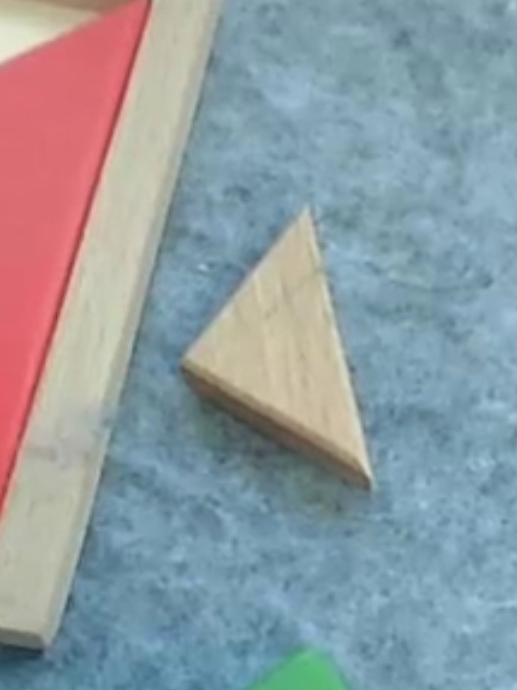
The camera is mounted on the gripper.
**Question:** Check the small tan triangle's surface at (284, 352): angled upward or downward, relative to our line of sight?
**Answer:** Up

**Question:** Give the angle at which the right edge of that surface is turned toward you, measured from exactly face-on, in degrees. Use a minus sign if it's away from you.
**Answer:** 2

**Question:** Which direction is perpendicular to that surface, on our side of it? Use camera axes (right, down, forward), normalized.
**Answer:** (-0.05, -0.46, -0.88)

